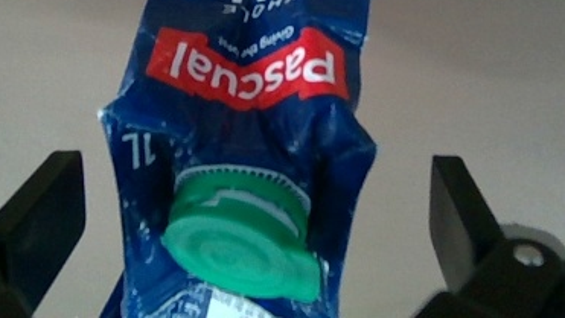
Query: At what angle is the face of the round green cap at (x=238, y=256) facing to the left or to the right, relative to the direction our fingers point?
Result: 12° left
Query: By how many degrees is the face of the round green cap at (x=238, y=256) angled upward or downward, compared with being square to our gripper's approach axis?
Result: 22° down
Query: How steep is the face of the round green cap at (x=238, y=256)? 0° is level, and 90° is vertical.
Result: 4°
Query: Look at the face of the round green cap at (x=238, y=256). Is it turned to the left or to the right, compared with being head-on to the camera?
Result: Left
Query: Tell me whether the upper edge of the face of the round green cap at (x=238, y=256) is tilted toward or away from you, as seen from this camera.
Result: Toward
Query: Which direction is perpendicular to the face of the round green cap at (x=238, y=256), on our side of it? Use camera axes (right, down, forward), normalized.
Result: [-0.20, 0.73, -0.65]
